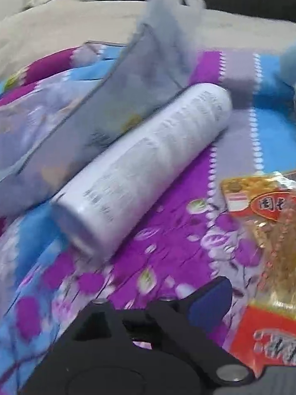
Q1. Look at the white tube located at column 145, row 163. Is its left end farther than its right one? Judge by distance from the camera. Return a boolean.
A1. False

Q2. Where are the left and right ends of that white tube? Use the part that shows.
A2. column 72, row 244 and column 228, row 91

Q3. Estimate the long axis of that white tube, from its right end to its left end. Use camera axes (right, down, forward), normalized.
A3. [-0.58, 0.62, -0.52]

